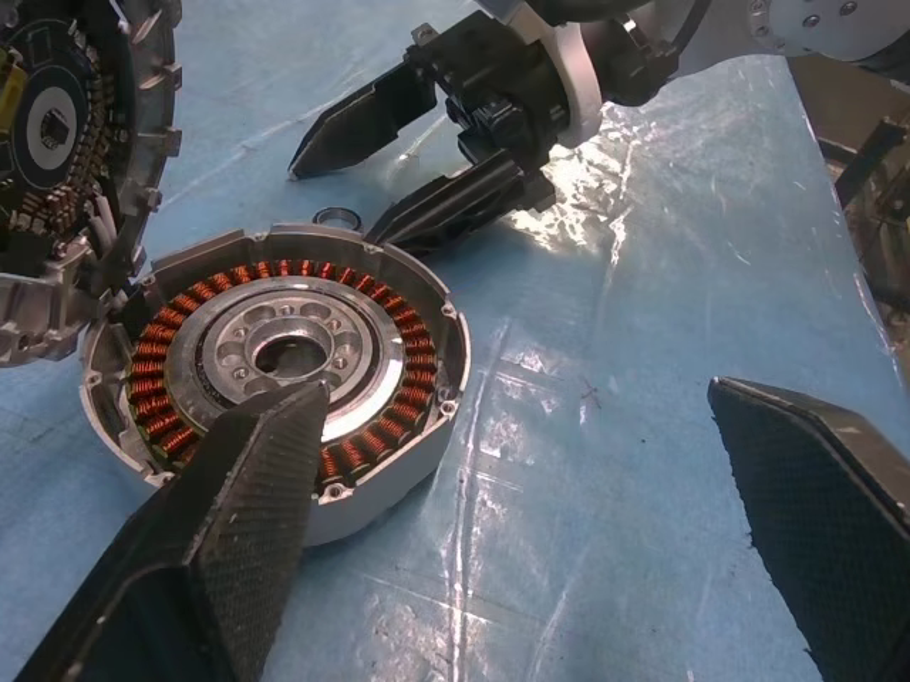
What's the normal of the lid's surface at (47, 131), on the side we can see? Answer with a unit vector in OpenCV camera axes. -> x=0.97, y=0.23, z=0.01
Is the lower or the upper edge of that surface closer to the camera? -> the upper edge
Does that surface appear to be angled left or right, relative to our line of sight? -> right
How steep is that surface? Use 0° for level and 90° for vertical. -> 89°
